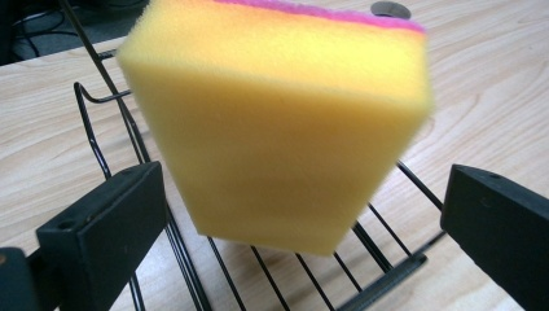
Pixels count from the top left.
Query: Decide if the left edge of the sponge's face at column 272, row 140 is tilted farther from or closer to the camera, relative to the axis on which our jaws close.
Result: Farther.
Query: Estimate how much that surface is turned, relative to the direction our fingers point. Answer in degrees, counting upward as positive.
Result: -36
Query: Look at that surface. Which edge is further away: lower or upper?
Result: The lower edge.
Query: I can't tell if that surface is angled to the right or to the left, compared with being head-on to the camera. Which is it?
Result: Left.
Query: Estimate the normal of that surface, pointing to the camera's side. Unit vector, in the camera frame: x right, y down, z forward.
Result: (-0.16, 0.80, -0.58)
